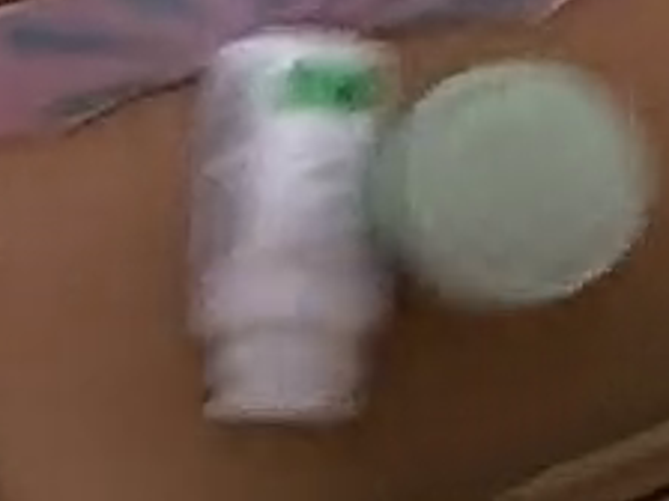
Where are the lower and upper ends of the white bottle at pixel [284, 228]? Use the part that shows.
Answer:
[284, 426] and [288, 29]
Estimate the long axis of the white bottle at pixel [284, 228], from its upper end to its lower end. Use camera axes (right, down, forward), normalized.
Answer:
(-0.02, 0.97, -0.24)
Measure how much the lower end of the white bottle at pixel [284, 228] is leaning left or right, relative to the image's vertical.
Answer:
1 deg left
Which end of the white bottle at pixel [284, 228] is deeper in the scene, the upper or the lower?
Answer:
the upper end
